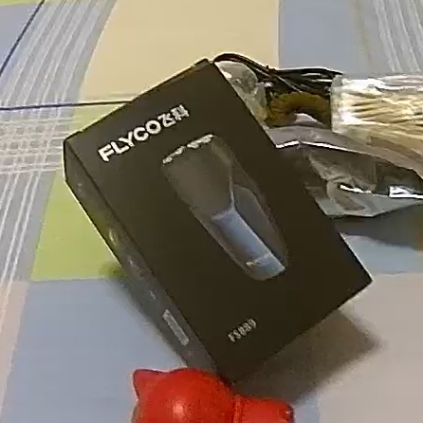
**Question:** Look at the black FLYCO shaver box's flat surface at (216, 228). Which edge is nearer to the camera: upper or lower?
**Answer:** Lower

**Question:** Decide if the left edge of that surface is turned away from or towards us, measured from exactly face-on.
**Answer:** Towards

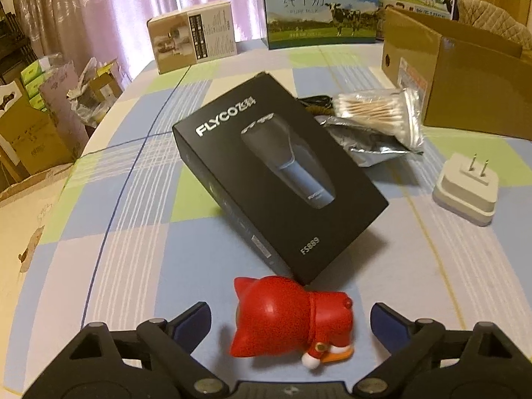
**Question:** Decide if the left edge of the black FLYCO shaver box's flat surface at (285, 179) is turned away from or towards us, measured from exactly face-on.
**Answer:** Towards

